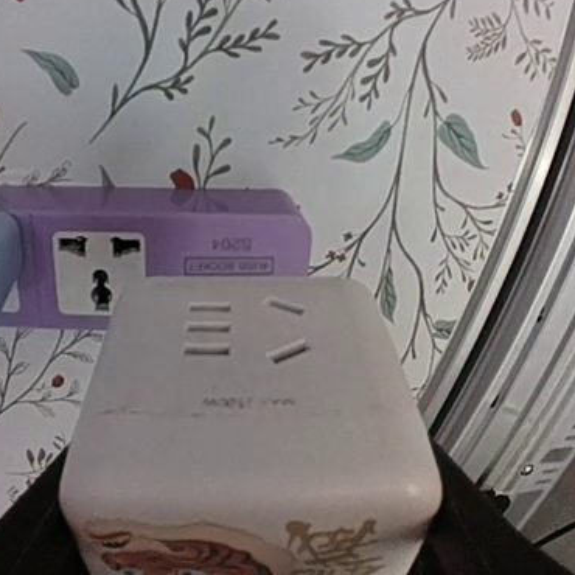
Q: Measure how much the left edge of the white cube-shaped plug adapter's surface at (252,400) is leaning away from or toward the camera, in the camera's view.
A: 2° toward the camera.
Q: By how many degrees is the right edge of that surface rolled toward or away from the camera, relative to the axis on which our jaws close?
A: 1° away from the camera.
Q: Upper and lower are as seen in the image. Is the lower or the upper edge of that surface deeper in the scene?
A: The upper edge.
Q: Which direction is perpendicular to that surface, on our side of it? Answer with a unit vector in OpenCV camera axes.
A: x=0.05, y=-0.84, z=-0.54
